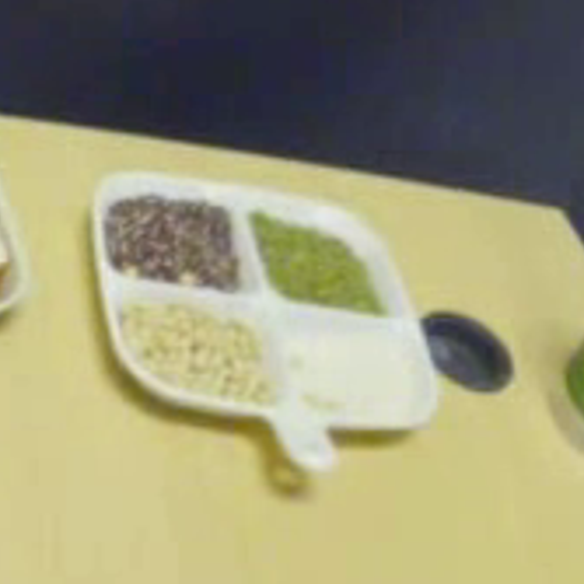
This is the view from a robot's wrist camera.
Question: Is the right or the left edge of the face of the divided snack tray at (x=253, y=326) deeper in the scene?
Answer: Right

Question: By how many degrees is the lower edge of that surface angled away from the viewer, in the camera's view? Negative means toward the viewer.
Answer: -47

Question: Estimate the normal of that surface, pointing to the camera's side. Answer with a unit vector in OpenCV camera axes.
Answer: x=0.37, y=-0.71, z=-0.60

